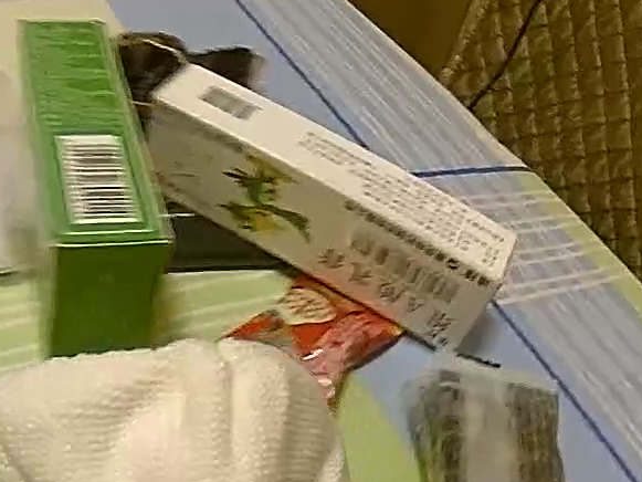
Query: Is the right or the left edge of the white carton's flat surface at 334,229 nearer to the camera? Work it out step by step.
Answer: Normal (right, down, forward): [-0.37, 0.53, -0.77]
Result: The right edge.
